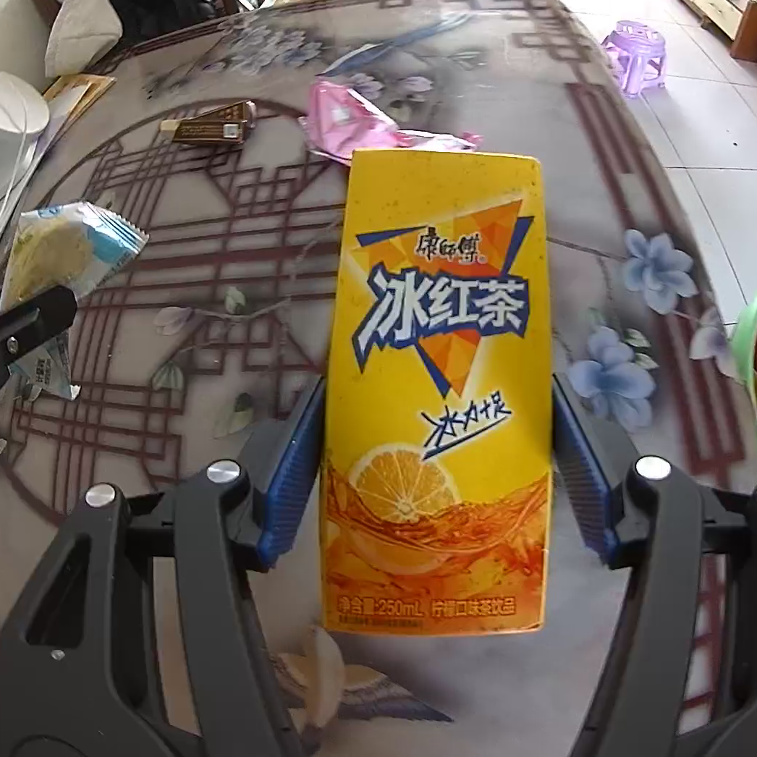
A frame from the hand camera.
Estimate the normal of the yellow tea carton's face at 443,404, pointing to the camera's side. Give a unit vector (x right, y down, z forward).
x=-0.08, y=-0.06, z=-1.00
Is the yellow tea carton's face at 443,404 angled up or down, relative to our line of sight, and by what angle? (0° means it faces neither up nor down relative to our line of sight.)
0 degrees.
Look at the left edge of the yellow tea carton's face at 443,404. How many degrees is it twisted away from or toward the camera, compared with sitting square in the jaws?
3 degrees toward.
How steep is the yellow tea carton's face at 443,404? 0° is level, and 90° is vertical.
16 degrees.
